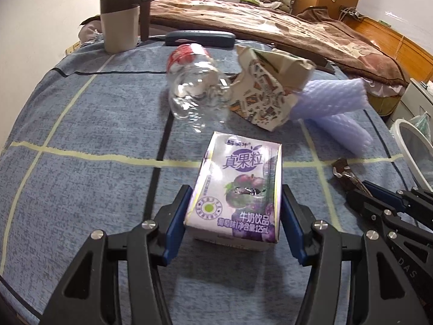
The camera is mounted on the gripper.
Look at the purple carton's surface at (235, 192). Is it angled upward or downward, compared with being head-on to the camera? upward
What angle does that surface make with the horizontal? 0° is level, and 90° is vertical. 4 degrees
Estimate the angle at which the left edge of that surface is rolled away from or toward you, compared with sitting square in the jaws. toward me by 4 degrees
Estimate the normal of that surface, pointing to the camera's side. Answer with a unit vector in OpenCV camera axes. (0.02, -0.59, -0.80)
